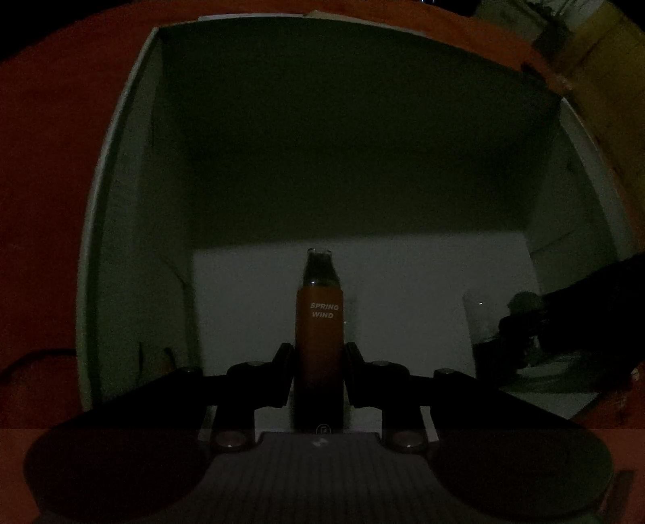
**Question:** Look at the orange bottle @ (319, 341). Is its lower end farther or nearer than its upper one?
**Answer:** Nearer.

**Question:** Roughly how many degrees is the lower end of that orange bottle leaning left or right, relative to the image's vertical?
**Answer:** 2 deg left.

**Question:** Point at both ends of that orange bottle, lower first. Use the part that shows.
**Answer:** (316, 433) and (323, 249)

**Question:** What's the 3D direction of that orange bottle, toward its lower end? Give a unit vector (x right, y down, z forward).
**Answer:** x=-0.04, y=0.92, z=-0.40

